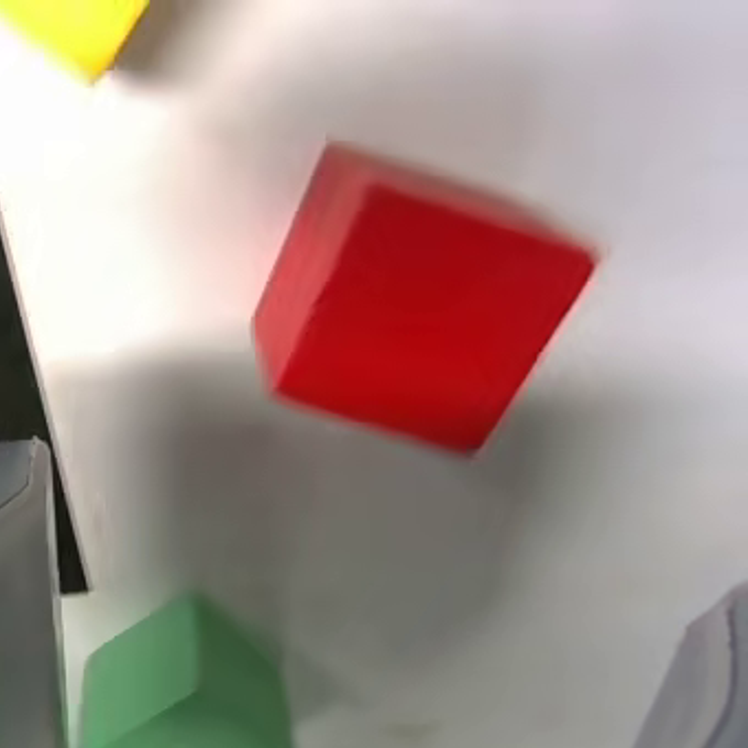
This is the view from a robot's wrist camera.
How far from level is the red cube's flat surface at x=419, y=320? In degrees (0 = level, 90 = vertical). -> 1°
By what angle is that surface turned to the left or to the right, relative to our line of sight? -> 16° right
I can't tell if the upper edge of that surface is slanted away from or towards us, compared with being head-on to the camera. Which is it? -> towards
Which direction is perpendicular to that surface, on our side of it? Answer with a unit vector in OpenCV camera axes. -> (0.21, 0.39, -0.89)
